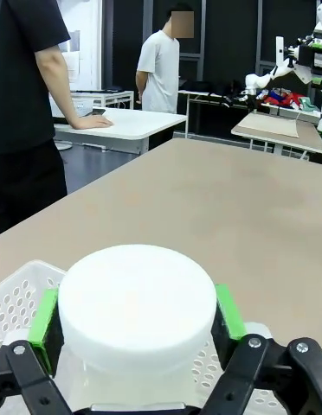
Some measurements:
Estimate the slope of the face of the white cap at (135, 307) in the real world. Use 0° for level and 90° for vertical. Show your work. Normal (right, down, forward): [0.03, -0.88, -0.48]
Up: [0.05, -0.90, -0.43]
Result: 4°
